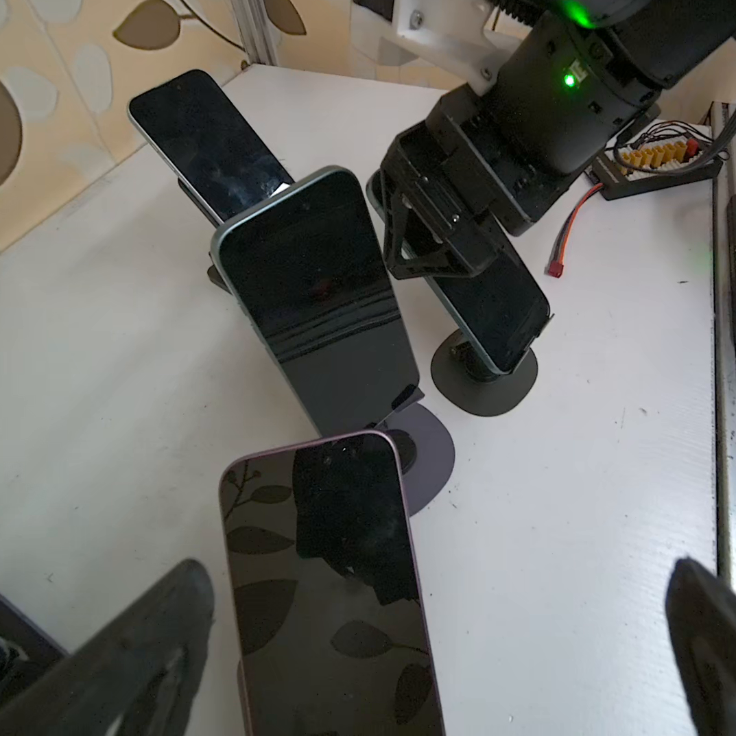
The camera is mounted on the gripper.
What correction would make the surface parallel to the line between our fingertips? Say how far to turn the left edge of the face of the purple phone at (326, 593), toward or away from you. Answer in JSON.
{"turn": "away", "degrees": 7}
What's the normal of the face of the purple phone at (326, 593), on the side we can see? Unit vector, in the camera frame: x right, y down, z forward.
x=-0.04, y=-0.10, z=-0.99
